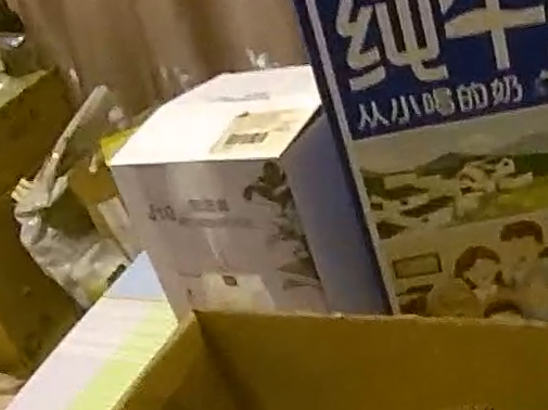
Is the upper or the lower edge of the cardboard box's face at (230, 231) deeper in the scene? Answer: lower
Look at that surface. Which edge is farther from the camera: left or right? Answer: left
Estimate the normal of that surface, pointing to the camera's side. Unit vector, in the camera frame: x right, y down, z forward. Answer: x=-0.50, y=0.50, z=-0.70
